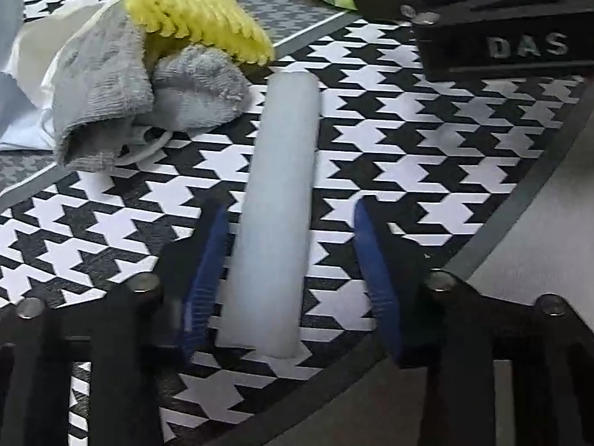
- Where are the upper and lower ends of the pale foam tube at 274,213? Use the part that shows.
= 296,71 and 253,354
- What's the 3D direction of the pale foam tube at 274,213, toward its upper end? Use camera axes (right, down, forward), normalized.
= x=0.11, y=-0.91, z=0.40
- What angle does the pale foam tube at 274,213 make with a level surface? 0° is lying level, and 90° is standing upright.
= 1°
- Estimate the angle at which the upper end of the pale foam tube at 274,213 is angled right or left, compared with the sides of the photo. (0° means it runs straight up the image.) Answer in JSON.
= {"direction": "right", "degrees": 9}
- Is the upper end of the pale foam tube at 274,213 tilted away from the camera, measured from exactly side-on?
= Yes
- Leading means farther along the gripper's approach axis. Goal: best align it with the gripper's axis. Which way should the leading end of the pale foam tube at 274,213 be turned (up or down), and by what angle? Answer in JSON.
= {"turn": "down", "degrees": 34}
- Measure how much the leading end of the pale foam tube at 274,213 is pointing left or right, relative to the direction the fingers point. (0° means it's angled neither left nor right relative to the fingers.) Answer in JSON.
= {"direction": "right", "degrees": 8}
